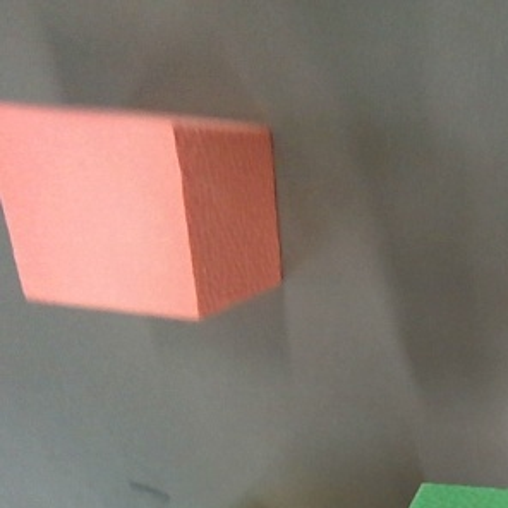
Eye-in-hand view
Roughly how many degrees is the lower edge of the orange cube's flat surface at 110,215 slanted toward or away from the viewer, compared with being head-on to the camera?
Away by 12°
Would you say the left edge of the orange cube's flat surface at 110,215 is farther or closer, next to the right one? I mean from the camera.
Farther
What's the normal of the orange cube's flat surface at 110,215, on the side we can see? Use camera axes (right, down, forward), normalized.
(-0.47, 0.19, -0.86)
